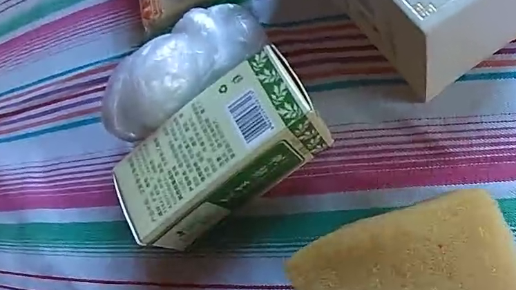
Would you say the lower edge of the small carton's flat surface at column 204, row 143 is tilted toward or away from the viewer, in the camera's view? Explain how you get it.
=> Normal (right, down, forward): (-0.38, -0.26, -0.89)
Result: toward
